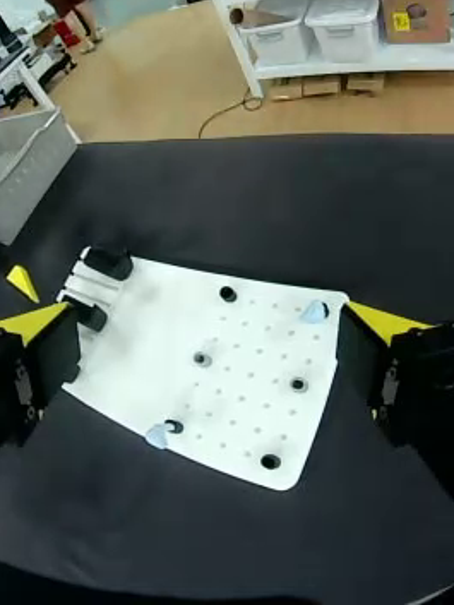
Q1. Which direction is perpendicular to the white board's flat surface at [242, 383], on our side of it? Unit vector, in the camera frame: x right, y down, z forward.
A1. (-0.35, -0.39, -0.85)

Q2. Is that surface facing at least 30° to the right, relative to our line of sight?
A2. no

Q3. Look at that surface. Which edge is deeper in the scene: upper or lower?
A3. upper

